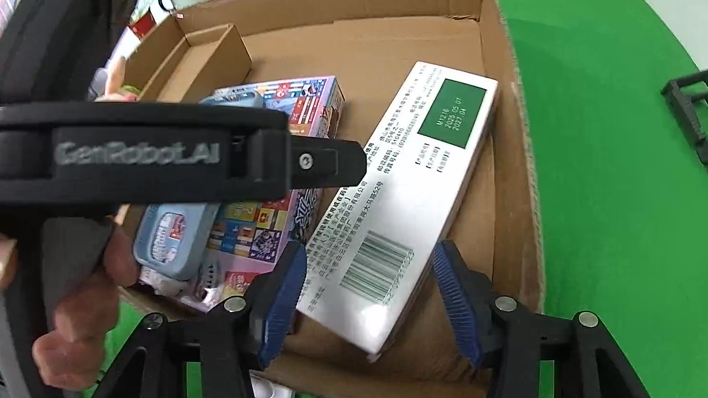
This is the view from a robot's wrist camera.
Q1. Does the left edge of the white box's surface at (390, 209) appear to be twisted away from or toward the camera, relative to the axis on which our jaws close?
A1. away from the camera

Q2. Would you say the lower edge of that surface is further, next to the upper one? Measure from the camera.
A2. no

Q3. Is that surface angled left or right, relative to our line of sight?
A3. left

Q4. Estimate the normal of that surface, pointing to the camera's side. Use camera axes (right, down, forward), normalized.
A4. [-0.25, -0.39, -0.89]

